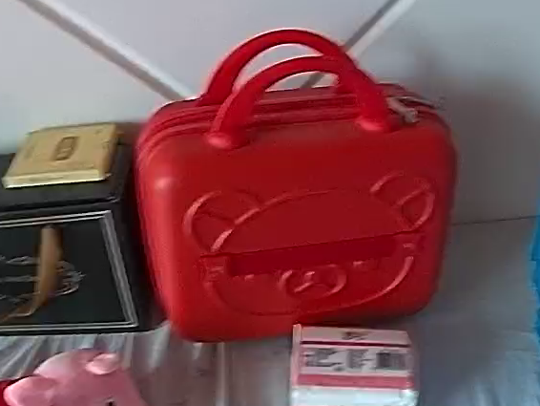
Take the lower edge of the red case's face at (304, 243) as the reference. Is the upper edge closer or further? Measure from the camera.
Closer
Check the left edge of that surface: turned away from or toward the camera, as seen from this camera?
Toward
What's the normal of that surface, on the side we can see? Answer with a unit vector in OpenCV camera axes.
(0.17, 0.53, -0.83)
